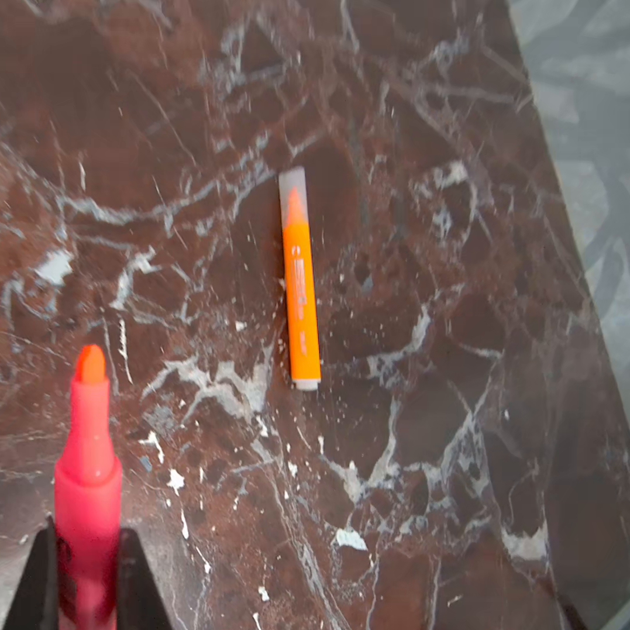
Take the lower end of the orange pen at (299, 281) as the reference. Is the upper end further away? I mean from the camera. yes
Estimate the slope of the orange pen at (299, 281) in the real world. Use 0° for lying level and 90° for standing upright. 0°
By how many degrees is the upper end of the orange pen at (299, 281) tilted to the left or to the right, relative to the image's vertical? to the left by 4°
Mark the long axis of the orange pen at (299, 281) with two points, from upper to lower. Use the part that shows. (291, 169) and (307, 390)
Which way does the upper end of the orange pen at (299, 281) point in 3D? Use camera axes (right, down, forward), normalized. [-0.08, -0.98, 0.18]
